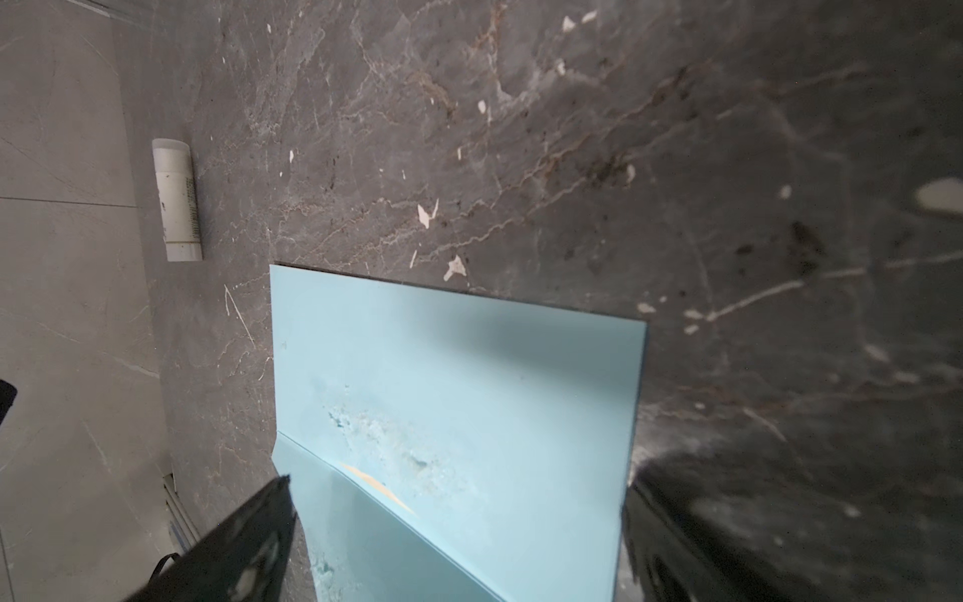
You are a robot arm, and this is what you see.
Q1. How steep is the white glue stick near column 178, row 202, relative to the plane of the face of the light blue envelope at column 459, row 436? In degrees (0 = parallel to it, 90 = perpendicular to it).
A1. 0 deg

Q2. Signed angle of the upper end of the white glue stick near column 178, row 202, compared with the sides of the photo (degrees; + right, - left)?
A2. -7

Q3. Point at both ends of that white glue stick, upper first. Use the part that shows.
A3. column 170, row 139 and column 185, row 261

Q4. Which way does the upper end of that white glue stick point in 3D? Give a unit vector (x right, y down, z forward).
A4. x=-0.02, y=-0.99, z=-0.13

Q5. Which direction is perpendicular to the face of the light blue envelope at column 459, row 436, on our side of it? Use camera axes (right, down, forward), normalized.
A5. x=-0.56, y=0.11, z=-0.82

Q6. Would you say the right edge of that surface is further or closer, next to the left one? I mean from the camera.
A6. closer

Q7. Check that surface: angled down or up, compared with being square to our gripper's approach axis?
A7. up

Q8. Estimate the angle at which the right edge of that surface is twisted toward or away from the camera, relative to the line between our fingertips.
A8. toward by 38 deg

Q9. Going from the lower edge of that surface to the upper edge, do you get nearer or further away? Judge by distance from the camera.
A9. nearer

